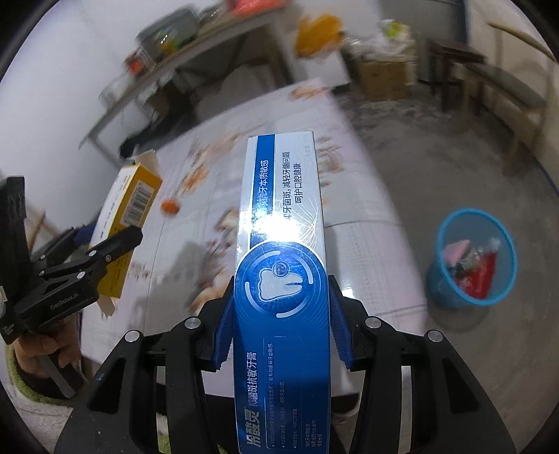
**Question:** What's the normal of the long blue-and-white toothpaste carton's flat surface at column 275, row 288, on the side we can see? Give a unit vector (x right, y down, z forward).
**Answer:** (-0.14, -0.41, -0.90)

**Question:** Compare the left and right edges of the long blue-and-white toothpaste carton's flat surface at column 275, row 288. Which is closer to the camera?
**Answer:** Right

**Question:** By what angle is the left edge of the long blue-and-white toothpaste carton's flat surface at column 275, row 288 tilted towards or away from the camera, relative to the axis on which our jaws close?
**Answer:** 7 degrees away

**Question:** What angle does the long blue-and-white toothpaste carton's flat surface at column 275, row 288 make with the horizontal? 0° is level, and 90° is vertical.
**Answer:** 16 degrees

